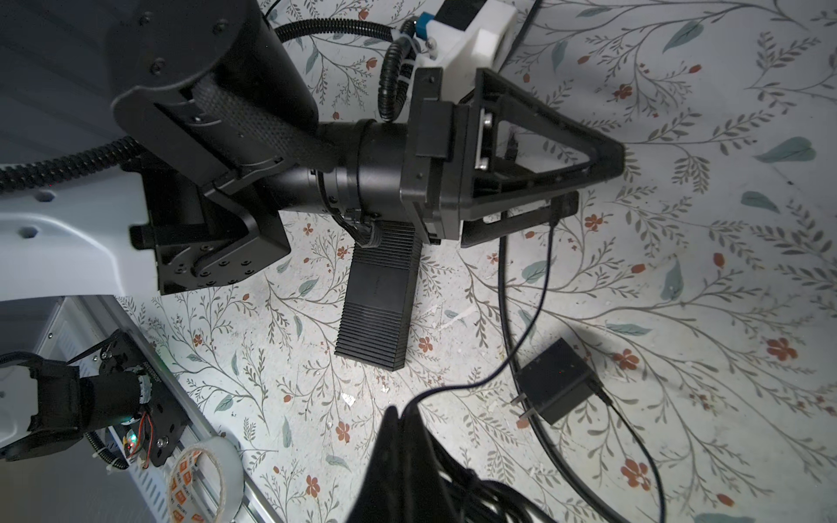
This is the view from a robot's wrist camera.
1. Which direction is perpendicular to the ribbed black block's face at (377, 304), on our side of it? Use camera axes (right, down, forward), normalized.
x=-0.31, y=-0.17, z=-0.93
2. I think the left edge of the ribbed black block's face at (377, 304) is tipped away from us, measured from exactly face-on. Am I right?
yes
